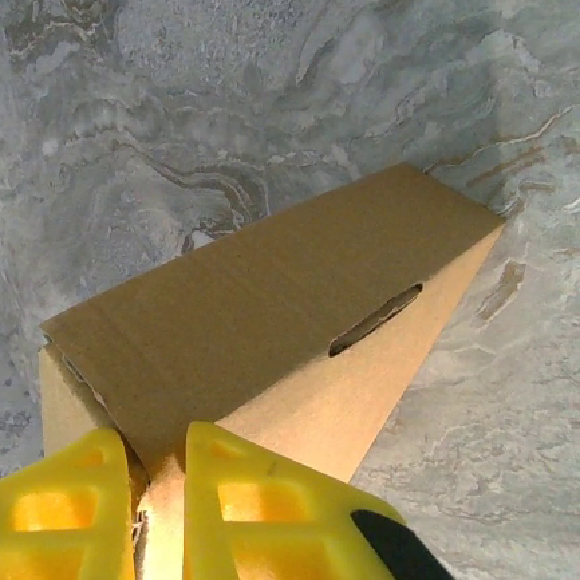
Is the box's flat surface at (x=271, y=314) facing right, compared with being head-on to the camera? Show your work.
Normal (right, down, forward): [0.28, -0.71, -0.65]
Result: Yes.

